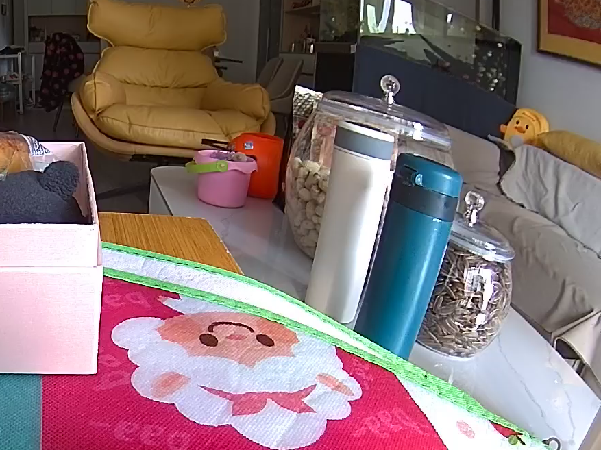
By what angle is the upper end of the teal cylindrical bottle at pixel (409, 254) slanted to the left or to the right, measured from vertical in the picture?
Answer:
15° to the right
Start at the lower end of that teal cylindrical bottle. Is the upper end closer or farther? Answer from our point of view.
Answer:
closer
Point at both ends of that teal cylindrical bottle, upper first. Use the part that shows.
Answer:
(431, 160) and (379, 346)
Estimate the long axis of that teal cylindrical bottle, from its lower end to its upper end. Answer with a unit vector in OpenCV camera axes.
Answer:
[0.22, -0.94, -0.26]
